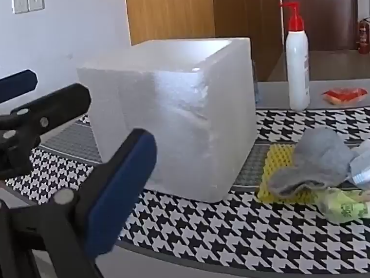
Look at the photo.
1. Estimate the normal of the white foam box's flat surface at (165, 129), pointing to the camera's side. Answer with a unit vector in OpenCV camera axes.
[-0.44, 0.48, -0.76]
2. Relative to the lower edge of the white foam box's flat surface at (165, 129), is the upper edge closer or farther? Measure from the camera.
closer
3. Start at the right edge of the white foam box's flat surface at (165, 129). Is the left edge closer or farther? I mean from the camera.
farther
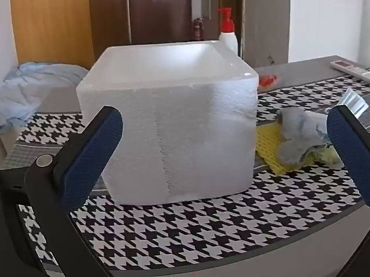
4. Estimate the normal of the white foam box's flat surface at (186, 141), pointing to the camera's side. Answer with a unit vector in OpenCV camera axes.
[0.10, 0.57, -0.81]
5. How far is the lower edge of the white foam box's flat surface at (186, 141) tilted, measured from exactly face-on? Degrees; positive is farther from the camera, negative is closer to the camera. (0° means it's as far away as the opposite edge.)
36
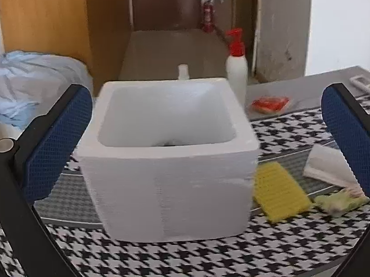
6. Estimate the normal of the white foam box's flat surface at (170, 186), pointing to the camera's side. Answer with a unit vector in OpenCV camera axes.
[0.07, 0.60, -0.80]
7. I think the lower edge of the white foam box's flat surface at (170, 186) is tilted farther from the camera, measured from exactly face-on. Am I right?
yes
